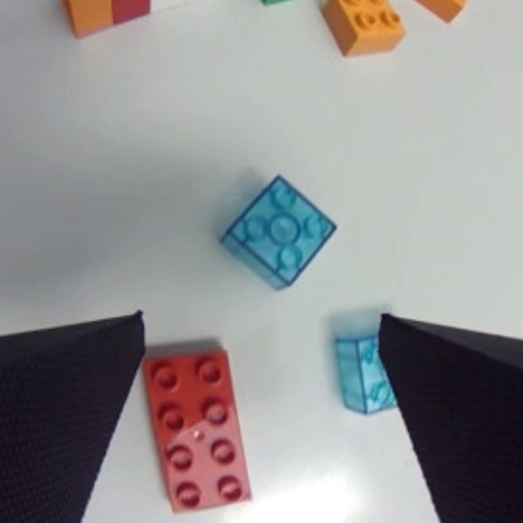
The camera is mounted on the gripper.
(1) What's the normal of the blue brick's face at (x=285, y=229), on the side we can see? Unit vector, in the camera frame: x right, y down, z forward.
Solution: x=0.19, y=-0.14, z=-0.97
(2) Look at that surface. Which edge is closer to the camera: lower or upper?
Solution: Lower.
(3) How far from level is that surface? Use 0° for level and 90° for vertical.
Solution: 2 degrees.
